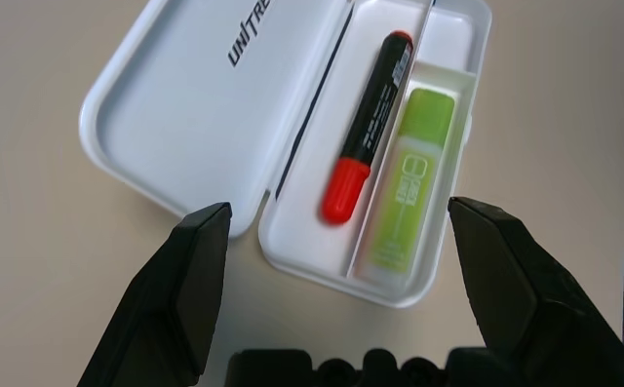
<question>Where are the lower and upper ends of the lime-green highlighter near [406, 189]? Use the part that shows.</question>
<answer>[378, 283] and [435, 91]</answer>
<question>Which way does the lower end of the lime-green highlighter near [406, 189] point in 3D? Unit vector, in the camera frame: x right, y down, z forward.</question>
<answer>[-0.34, 0.88, -0.34]</answer>
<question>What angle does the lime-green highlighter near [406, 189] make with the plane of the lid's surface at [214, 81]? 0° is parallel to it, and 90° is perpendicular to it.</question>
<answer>1°</answer>
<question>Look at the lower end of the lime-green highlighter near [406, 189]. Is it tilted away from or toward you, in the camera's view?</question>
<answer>Toward</answer>
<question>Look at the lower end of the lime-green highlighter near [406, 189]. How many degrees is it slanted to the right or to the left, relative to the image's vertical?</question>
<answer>Left by 17°</answer>
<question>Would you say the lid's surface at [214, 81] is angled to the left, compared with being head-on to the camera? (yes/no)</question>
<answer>No</answer>
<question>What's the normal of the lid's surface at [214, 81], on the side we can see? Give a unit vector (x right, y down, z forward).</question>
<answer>[0.83, 0.08, -0.55]</answer>
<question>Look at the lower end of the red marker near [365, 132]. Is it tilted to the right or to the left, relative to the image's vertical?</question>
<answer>Left</answer>
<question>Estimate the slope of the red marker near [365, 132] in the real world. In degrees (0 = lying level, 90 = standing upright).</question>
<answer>2°</answer>
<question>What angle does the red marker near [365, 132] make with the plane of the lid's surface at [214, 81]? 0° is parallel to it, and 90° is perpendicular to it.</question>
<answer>1°</answer>
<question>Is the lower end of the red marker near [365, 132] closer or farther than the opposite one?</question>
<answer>Closer</answer>
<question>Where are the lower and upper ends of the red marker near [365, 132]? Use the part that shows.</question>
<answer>[332, 224] and [402, 31]</answer>
